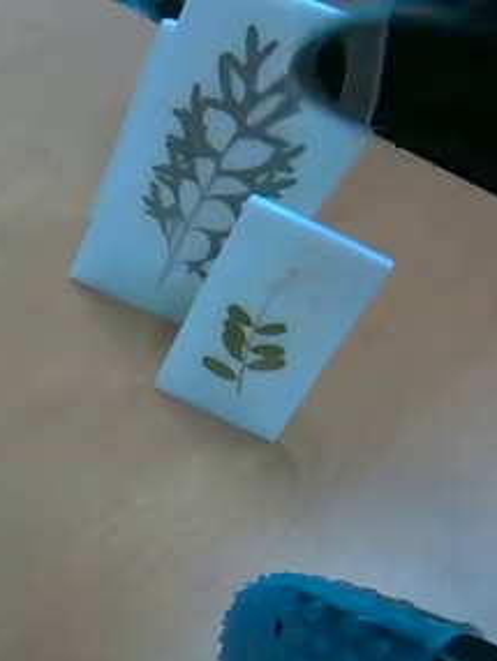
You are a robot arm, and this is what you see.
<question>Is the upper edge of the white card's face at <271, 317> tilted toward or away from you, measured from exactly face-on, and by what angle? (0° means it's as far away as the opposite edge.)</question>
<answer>24° toward me</answer>
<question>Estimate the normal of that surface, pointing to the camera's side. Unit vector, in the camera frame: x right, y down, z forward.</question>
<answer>(-0.16, 0.41, -0.90)</answer>
